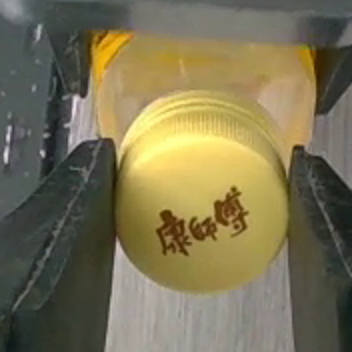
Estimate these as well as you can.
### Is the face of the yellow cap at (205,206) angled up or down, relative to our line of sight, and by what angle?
down by 23°

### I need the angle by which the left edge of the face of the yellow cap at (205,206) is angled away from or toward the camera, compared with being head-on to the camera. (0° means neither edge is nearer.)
0°

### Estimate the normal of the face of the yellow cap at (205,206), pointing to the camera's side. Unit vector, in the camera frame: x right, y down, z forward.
(-0.04, 0.35, -0.93)

